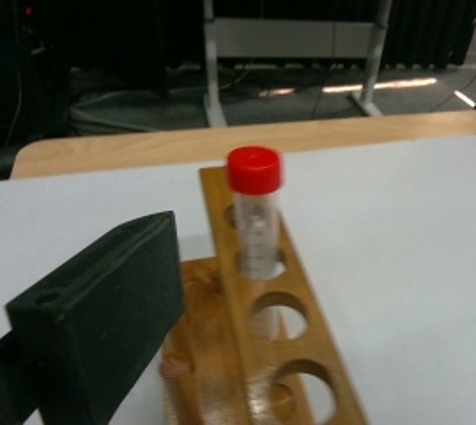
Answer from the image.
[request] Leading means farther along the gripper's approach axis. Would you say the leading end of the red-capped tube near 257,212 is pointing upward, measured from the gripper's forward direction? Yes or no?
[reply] No
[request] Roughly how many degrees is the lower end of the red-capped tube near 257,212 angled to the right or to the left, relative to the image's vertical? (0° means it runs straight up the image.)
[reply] 3° right
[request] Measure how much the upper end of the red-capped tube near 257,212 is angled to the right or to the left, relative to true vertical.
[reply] 3° left
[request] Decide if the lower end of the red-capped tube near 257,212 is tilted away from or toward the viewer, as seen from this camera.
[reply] Away
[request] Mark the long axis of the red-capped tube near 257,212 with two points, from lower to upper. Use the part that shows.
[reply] 259,279 and 254,146
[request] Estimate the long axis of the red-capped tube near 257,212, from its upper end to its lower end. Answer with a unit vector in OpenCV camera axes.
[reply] x=0.06, y=0.78, z=0.62
